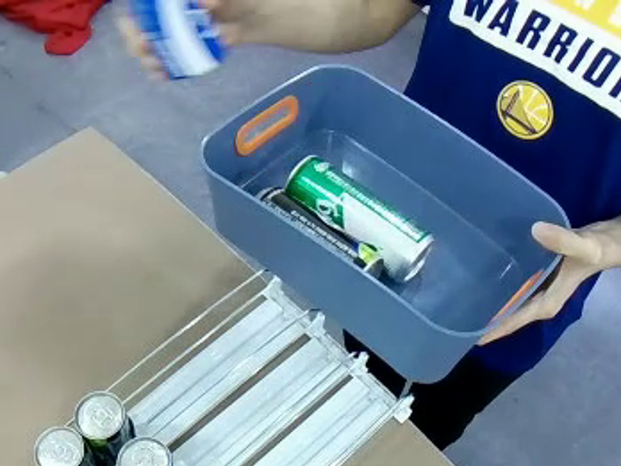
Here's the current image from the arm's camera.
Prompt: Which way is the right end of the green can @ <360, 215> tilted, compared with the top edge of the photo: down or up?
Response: down

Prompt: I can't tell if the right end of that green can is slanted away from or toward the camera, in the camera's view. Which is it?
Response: toward the camera

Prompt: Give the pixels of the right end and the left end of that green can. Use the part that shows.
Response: <426, 262> and <292, 170>

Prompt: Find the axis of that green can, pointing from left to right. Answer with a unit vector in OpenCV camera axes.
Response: (0.78, 0.55, -0.29)

